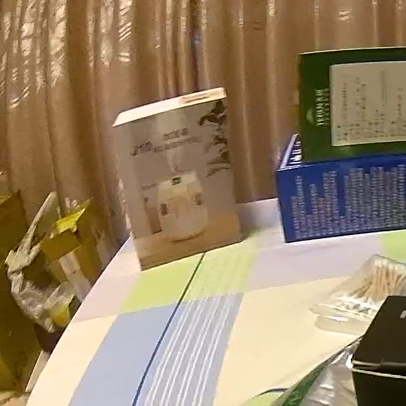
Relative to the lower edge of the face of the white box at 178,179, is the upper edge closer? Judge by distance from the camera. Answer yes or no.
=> yes
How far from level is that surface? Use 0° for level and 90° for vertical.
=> 90 degrees
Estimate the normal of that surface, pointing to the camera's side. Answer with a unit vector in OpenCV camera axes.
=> (0.03, 0.26, -0.97)
